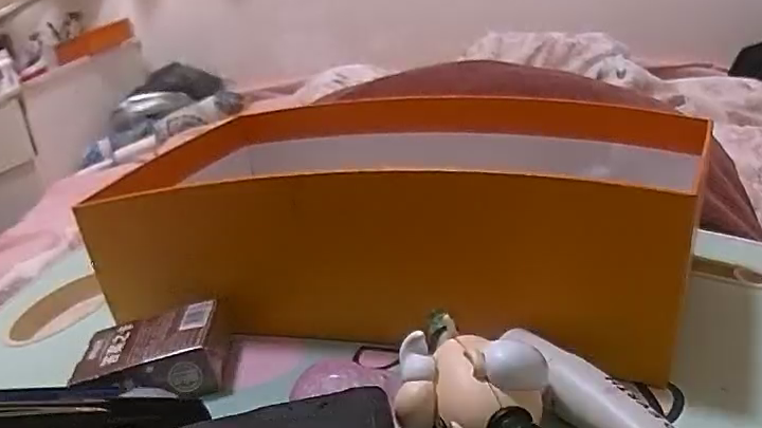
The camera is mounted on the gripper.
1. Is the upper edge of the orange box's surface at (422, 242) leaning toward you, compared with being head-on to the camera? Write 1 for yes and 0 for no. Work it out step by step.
Normal (right, down, forward): (-0.42, 0.38, -0.82)
Result: 1
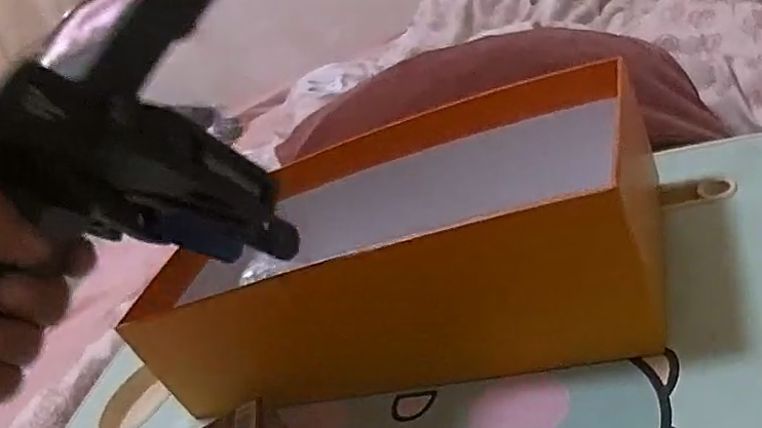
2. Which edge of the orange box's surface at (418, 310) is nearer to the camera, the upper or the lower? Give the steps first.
Normal (right, down, forward): (-0.30, 0.55, -0.78)
Result: upper
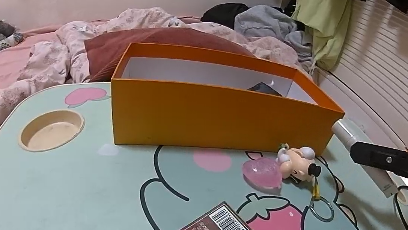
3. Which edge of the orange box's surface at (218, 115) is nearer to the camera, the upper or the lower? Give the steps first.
Normal (right, down, forward): (0.14, 0.54, -0.83)
Result: upper
